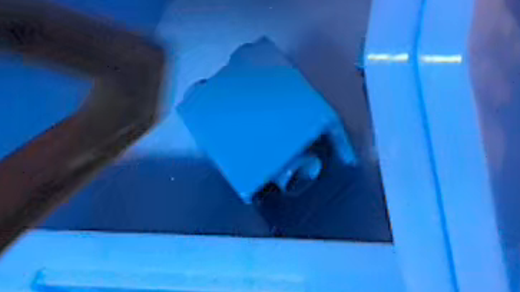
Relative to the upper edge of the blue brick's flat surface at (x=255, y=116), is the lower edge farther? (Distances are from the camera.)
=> No.
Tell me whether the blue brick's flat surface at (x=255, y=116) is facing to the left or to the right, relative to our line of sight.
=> To the left.
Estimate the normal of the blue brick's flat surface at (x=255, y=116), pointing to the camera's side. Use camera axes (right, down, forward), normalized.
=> [-0.43, -0.33, -0.84]
